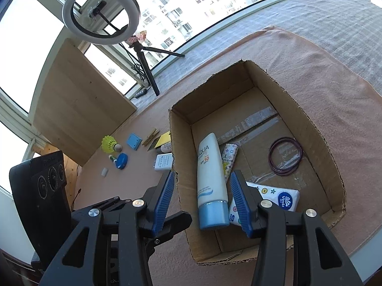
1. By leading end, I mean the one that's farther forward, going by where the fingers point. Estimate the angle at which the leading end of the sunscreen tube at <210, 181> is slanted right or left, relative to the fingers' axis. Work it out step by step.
Ends: upper <207, 133>; lower <214, 229>
Axis, lower to upper (right, down, forward): (0.01, -0.76, 0.65)
Fingers: (0.06, -0.31, 0.95)
Result: 2 deg left.
